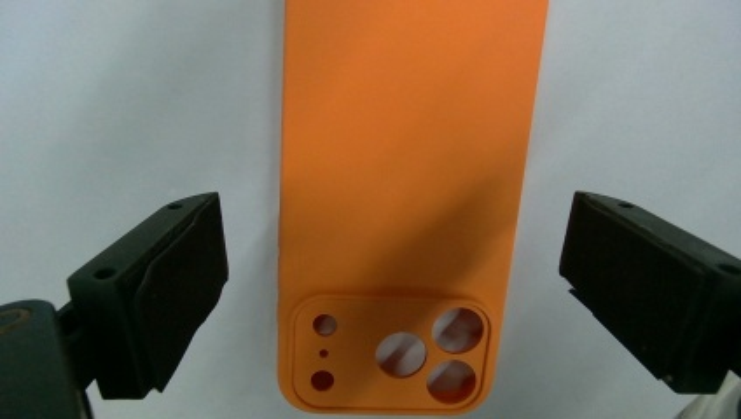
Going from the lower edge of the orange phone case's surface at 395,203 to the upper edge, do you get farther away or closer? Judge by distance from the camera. closer
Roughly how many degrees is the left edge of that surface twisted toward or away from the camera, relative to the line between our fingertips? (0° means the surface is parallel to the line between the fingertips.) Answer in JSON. {"direction": "toward", "degrees": 4}
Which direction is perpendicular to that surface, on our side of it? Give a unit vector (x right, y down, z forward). [0.06, 0.18, -0.98]
